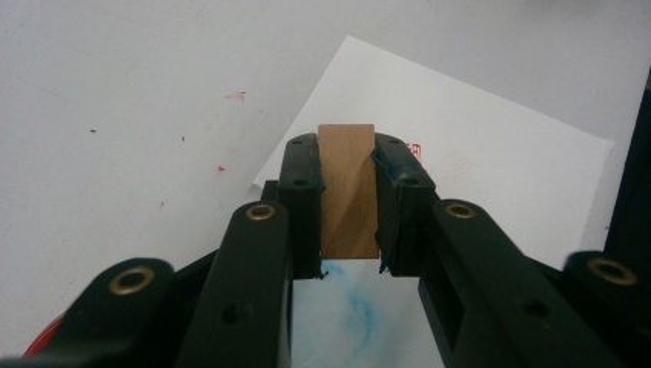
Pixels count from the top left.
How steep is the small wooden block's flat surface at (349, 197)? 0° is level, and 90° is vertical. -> 16°
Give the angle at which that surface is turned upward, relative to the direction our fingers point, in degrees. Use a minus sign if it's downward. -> 19
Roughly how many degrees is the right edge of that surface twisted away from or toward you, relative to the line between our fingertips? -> away from me by 1°
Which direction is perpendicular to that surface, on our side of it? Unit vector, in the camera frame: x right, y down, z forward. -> x=0.02, y=-0.02, z=-1.00
